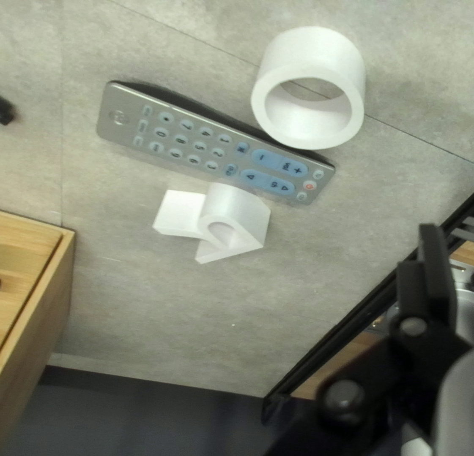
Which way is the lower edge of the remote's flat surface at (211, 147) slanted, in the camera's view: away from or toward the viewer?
Away
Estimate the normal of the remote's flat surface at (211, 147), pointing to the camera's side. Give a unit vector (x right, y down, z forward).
x=-0.11, y=0.78, z=-0.62
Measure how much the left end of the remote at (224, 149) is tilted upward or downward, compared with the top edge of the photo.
Up by 23 degrees
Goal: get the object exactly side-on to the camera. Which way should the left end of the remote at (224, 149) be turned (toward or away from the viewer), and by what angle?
Turn it away from the viewer by 9 degrees
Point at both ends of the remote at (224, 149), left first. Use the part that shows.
(101, 97) and (326, 192)
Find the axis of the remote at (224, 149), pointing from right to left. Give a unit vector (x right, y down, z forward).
x=-0.92, y=-0.33, z=-0.22
